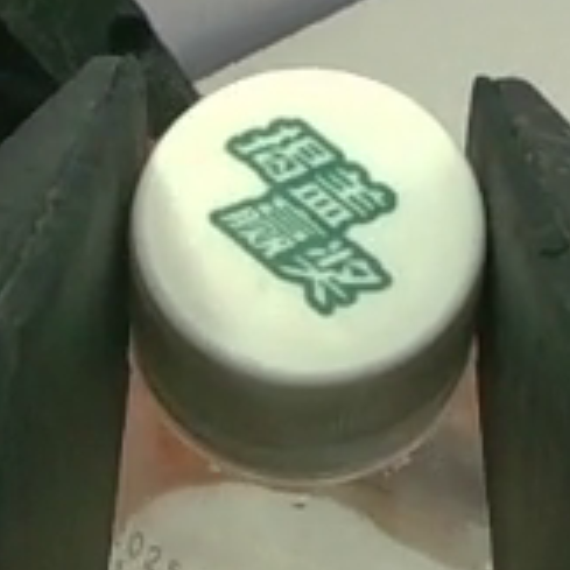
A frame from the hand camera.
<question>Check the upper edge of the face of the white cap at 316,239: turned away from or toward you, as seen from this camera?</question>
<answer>Away.</answer>
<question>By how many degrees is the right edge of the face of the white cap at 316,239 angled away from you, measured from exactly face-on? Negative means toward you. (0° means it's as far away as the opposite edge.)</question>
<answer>-1</answer>
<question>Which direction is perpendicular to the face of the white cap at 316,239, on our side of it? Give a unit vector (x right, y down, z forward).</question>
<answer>x=-0.04, y=-0.45, z=-0.89</answer>
